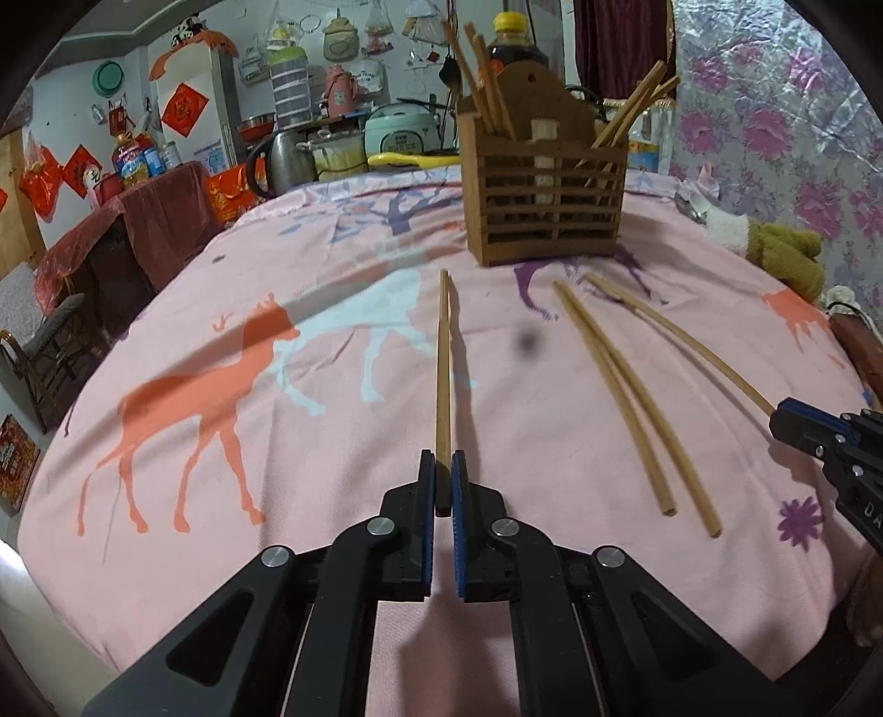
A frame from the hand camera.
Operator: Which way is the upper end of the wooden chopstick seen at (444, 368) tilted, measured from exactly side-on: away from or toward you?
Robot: Away
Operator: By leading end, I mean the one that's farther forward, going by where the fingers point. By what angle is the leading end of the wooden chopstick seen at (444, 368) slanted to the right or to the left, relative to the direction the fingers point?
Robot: Right by 1°
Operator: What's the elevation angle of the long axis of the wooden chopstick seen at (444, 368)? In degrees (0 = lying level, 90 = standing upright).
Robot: 4°
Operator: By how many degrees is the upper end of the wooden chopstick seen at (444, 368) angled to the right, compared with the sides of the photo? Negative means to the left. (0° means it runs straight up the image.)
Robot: 0
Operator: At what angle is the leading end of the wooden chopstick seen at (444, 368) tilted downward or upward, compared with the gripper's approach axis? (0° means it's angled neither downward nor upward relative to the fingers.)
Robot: Up by 25°
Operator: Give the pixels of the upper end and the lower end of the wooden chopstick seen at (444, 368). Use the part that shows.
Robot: (444, 269) and (443, 467)
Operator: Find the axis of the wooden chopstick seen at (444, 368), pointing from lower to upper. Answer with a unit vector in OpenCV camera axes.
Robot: x=0.01, y=-0.61, z=0.79
